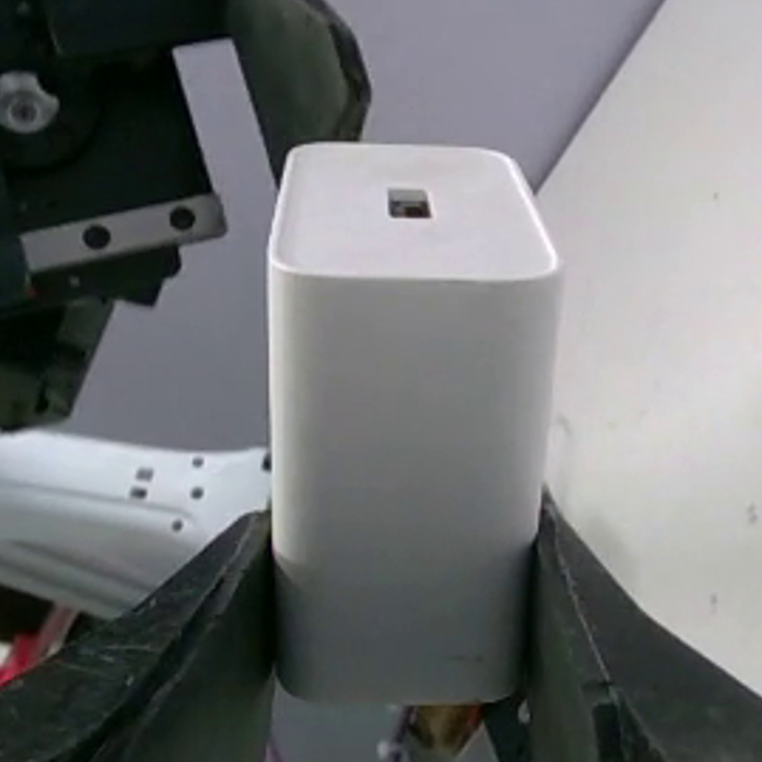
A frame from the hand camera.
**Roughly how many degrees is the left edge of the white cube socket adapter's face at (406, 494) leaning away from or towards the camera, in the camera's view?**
Towards the camera by 2 deg

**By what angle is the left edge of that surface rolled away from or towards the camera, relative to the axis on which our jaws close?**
Towards the camera by 4 deg

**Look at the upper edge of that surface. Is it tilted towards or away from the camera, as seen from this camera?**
Towards the camera

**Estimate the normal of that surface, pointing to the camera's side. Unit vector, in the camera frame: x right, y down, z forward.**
x=0.01, y=0.41, z=-0.91

